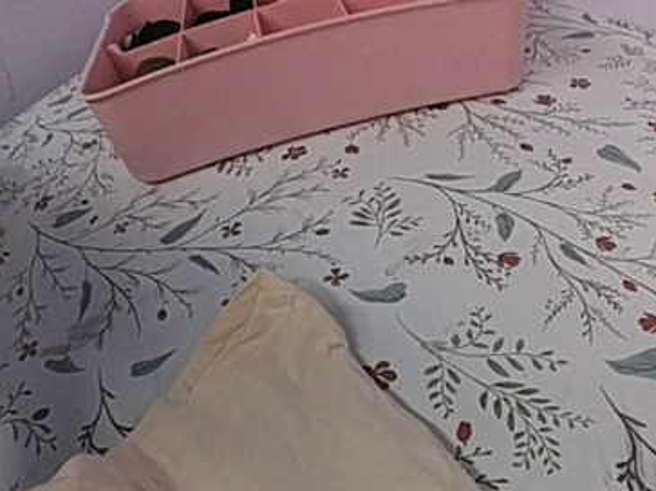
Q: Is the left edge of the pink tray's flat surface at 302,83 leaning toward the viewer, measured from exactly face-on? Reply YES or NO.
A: YES
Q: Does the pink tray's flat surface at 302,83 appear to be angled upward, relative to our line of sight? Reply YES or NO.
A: NO
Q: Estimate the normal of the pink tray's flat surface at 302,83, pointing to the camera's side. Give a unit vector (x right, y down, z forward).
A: (0.19, 0.71, -0.68)
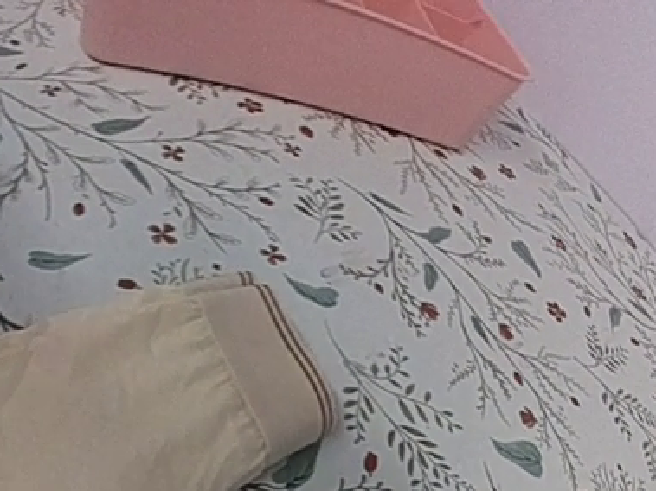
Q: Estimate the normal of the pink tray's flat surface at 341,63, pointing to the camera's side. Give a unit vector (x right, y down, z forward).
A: (0.08, 0.81, -0.59)
